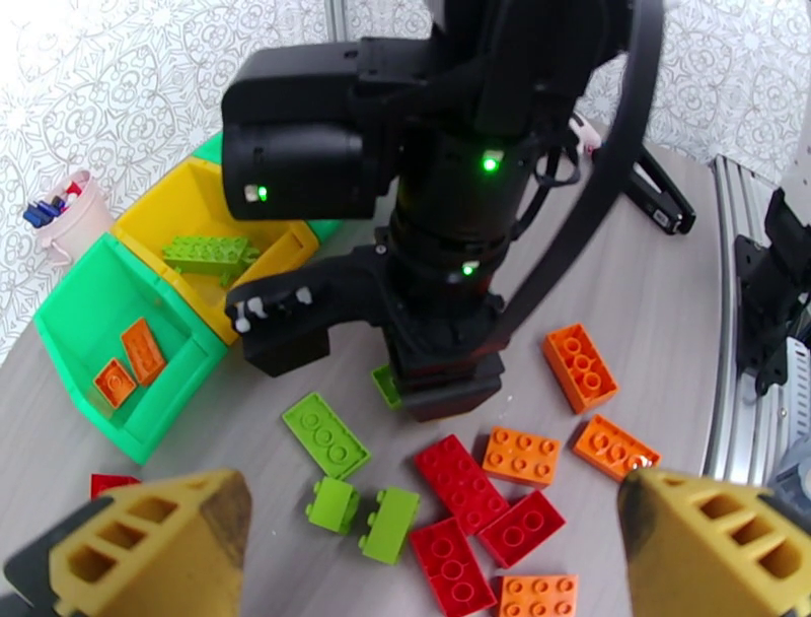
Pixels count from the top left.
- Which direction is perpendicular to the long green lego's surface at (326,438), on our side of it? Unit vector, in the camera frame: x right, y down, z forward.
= (-0.02, -0.58, -0.81)
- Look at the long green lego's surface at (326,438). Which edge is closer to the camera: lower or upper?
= lower
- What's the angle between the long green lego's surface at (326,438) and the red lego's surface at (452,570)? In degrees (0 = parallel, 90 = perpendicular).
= 4 degrees
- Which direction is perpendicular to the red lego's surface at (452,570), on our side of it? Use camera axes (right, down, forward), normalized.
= (-0.09, -0.58, -0.81)
